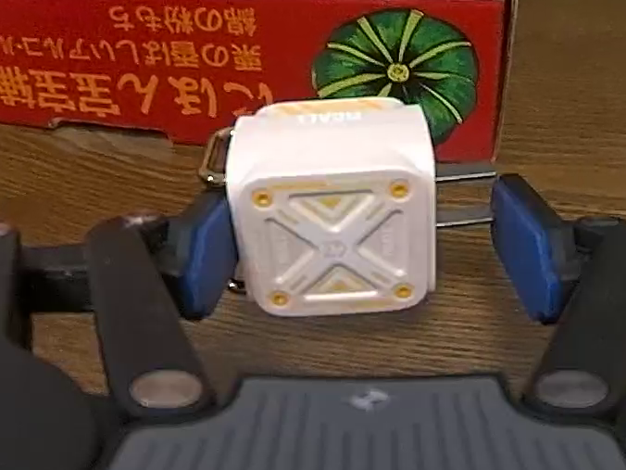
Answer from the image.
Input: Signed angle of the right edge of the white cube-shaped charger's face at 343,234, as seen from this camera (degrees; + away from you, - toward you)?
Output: 3
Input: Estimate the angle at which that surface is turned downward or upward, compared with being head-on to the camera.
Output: 34° down.
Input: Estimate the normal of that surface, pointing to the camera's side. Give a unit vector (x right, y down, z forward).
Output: x=0.01, y=0.56, z=-0.83
